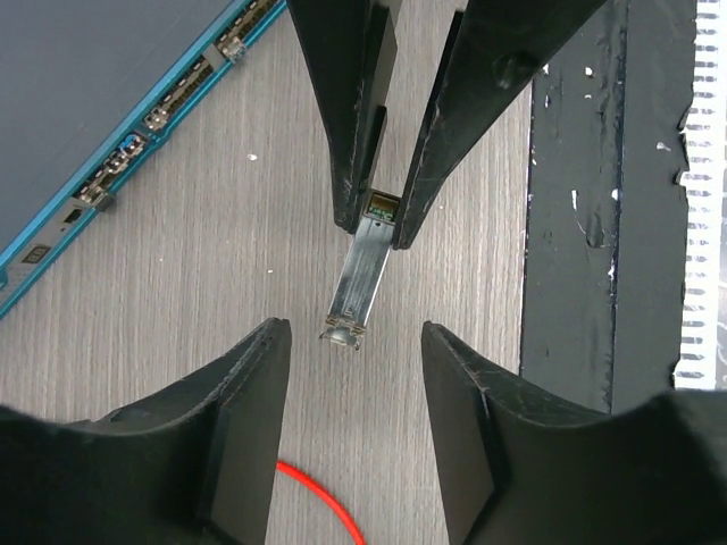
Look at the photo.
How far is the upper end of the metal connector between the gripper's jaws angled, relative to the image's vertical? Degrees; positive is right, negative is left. 18
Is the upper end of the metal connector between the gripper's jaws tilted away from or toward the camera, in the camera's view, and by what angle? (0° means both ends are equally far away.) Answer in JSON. {"direction": "away", "degrees": 8}
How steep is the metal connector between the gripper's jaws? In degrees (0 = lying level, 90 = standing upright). 7°
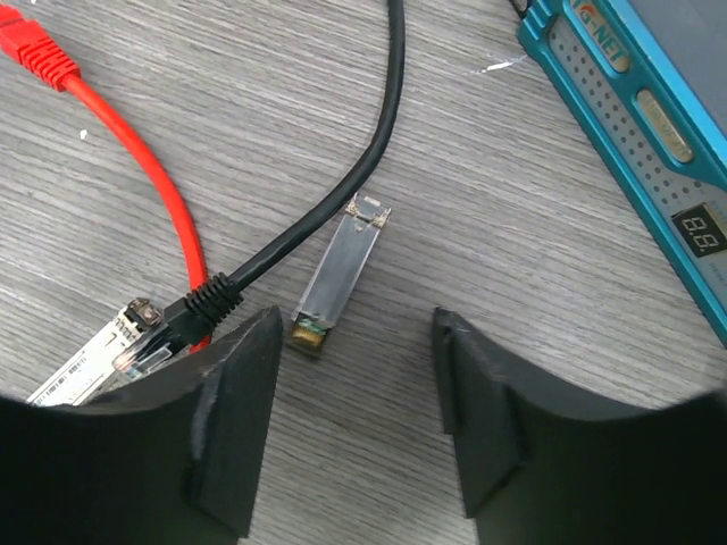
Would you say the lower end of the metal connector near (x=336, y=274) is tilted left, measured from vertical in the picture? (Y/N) Y
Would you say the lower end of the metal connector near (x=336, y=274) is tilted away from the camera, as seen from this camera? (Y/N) N
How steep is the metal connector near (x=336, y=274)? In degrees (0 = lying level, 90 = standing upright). 4°
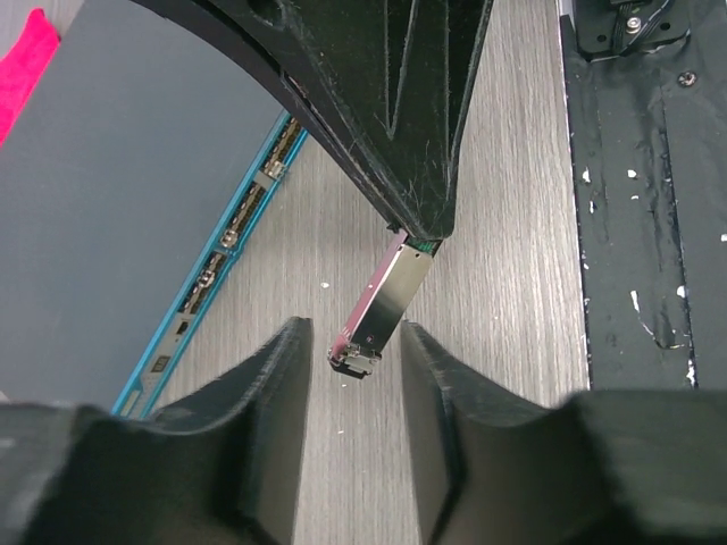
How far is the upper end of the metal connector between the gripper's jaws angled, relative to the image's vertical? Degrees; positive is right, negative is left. 30
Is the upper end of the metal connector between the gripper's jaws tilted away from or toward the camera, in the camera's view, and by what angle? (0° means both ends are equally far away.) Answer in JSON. {"direction": "toward", "degrees": 7}
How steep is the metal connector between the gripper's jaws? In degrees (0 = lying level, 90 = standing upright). 5°
